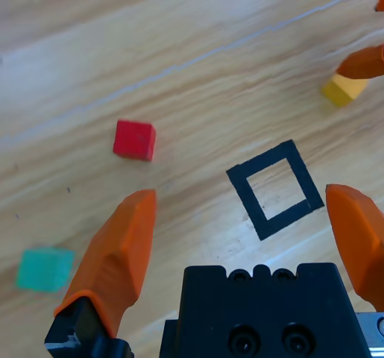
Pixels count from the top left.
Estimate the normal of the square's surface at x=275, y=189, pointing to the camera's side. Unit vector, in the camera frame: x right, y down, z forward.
[0.01, -0.09, -1.00]
